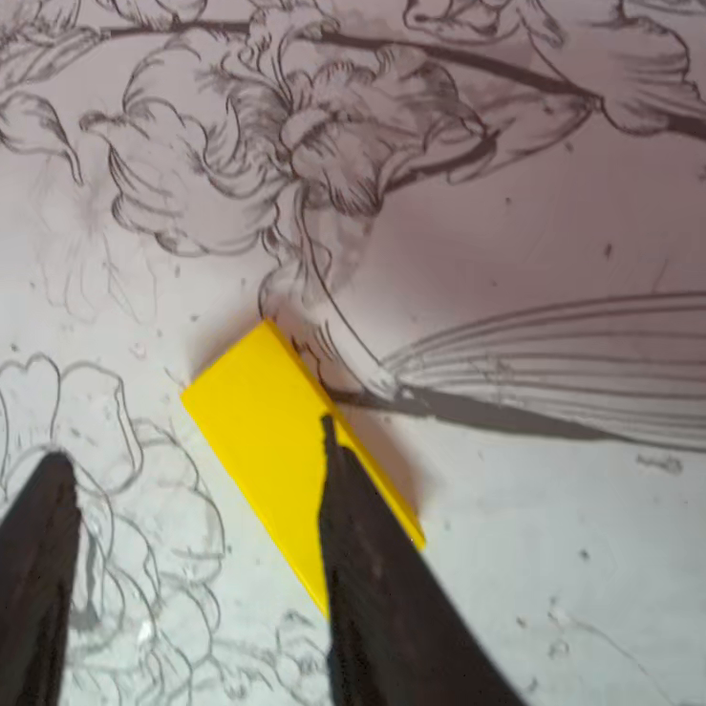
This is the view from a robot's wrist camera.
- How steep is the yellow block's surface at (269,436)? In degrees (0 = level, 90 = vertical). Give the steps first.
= Normal (right, down, forward): [0.01, 0.13, -0.99]
Up: [0.02, 0.12, -0.99]
Result: 1 deg
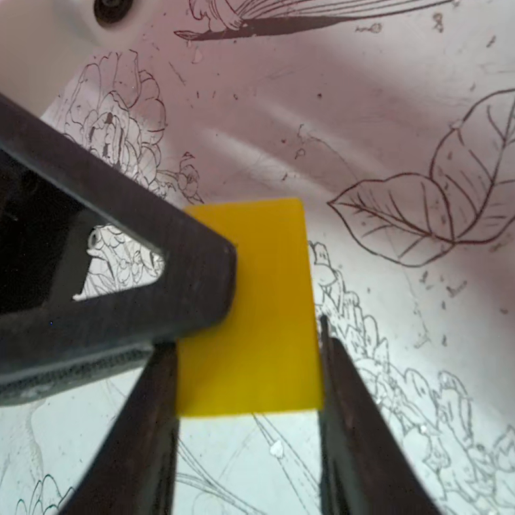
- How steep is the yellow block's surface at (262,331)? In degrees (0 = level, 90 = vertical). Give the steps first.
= Normal (right, down, forward): [-0.07, -0.30, -0.95]
Up: [-0.64, 0.06, -0.77]
Result: 41 deg
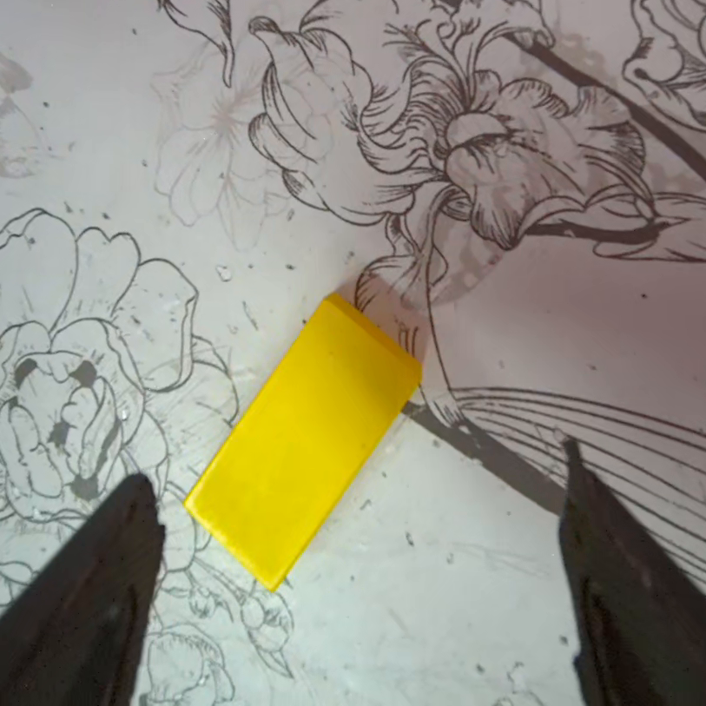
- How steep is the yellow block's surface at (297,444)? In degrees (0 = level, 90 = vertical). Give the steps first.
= Normal (right, down, forward): [-0.16, 0.18, -0.97]
Up: [-0.14, 0.17, -0.98]
Result: 1 deg
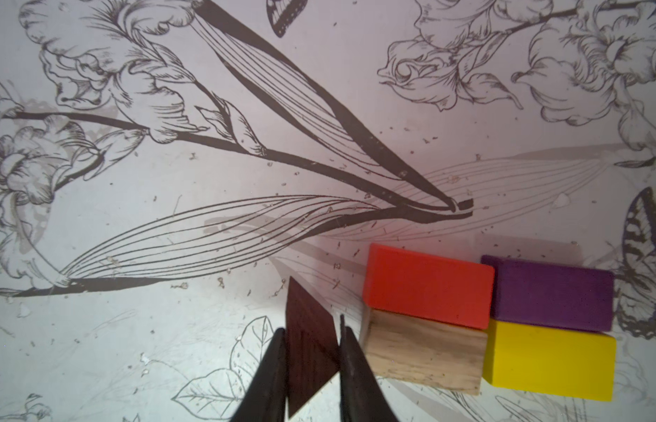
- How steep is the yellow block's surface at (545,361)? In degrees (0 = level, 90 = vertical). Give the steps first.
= Normal (right, down, forward): [0.07, -0.01, -1.00]
Up: [0.07, -0.02, -1.00]
Result: 1 deg
